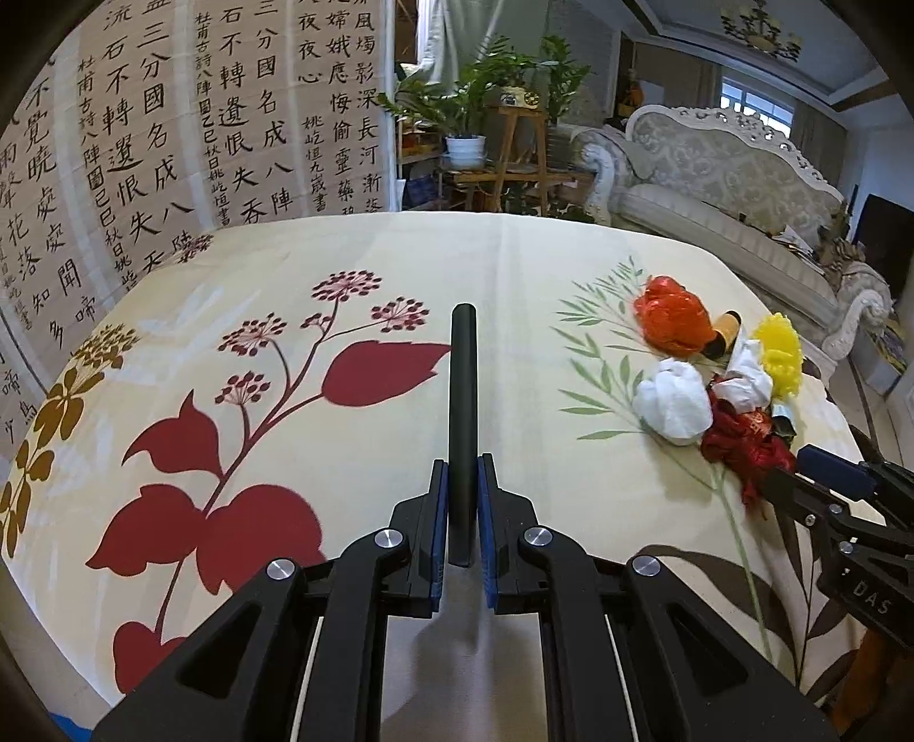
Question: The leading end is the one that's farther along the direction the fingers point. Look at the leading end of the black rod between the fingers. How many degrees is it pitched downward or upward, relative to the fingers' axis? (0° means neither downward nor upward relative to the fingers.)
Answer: up by 55 degrees

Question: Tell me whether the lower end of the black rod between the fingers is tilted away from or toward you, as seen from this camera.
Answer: toward

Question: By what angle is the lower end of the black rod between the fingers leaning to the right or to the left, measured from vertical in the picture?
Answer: 0 degrees

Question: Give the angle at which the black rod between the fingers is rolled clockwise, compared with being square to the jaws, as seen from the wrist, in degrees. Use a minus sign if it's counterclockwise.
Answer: 0

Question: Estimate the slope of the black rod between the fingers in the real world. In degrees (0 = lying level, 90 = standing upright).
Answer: 24 degrees

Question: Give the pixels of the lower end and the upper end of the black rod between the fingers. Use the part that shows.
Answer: x=462, y=567 and x=463, y=303

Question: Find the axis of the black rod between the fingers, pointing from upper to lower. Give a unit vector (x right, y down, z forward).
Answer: [-0.01, 0.93, -0.37]

